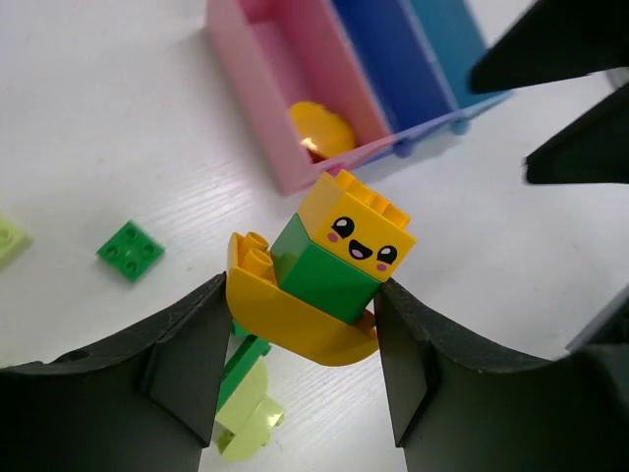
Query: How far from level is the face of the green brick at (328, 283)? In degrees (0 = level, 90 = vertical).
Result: 35 degrees
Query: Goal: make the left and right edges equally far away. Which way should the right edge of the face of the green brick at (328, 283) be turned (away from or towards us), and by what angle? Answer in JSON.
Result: {"turn": "towards", "degrees": 12}
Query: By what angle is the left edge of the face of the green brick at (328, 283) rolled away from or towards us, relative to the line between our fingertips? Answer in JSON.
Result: {"direction": "towards", "degrees": 9}
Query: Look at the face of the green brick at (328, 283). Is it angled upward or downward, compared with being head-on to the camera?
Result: down
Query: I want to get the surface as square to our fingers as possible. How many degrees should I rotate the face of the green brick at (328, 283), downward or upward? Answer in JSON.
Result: {"turn": "down", "degrees": 27}
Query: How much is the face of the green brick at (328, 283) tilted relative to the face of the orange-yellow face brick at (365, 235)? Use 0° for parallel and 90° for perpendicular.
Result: 2 degrees
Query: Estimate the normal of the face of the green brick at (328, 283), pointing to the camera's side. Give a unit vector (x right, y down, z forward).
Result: (0.15, 0.39, -0.91)
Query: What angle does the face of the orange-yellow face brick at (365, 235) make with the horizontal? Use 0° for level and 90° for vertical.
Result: 33 degrees
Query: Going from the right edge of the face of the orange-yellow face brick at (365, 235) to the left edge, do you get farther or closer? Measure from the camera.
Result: closer
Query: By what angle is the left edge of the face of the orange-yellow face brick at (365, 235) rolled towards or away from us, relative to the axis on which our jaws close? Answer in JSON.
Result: {"direction": "towards", "degrees": 9}
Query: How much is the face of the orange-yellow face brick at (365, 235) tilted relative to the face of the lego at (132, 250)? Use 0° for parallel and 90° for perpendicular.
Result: 33 degrees
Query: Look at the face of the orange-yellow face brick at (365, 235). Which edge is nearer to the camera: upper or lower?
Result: upper
